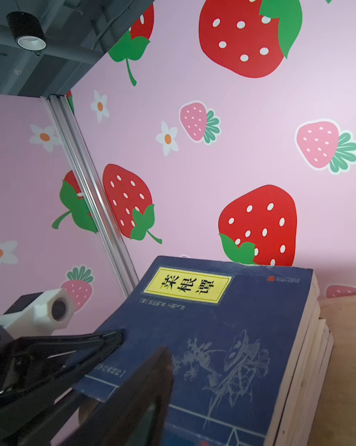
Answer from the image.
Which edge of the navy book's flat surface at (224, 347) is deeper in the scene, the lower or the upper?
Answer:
the upper edge
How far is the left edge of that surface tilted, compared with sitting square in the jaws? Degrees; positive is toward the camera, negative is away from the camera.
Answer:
-13
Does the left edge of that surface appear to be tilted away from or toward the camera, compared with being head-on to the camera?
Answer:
away from the camera
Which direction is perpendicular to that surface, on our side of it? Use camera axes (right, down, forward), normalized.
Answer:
x=-0.38, y=-0.83, z=-0.41
